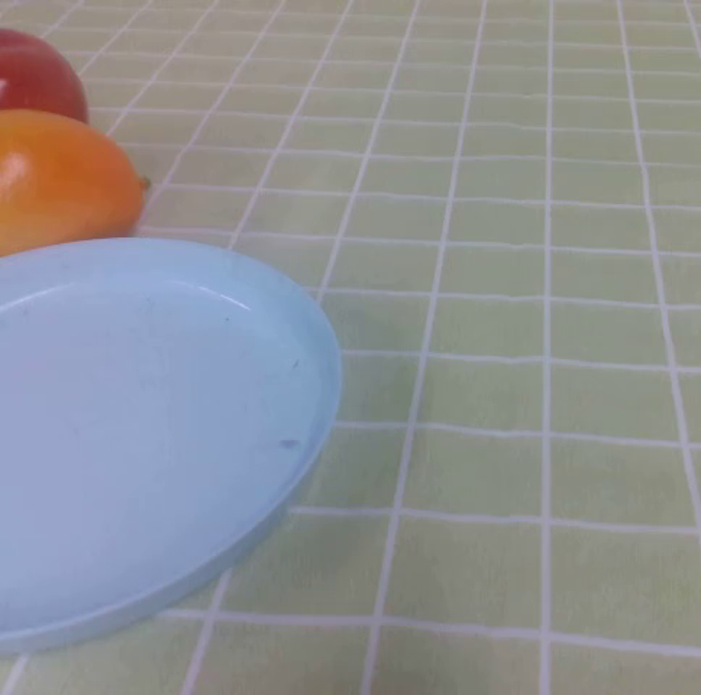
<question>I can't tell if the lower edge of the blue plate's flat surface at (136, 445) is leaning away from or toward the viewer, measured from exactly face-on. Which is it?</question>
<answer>toward</answer>
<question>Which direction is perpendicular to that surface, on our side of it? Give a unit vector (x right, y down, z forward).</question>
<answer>(-0.06, -0.74, -0.67)</answer>
